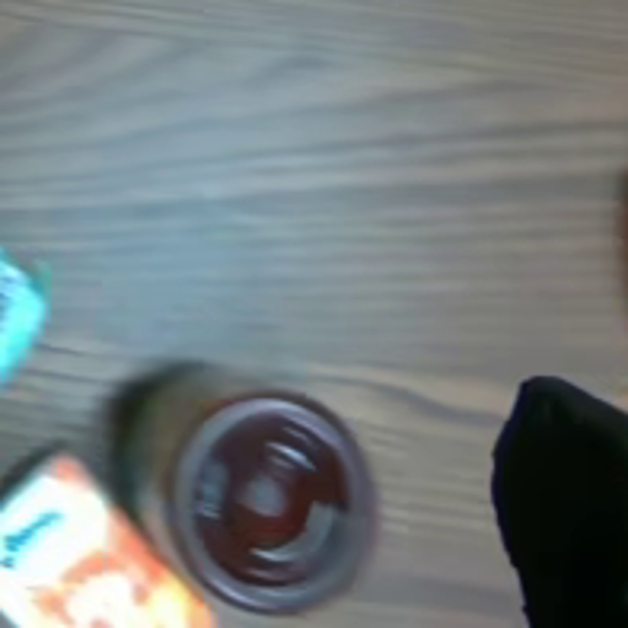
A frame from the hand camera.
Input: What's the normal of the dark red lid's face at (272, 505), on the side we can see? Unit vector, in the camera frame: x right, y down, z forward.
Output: (0.33, 0.03, -0.94)
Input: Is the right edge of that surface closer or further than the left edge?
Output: Further.
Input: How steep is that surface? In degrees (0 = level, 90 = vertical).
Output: 1 deg.
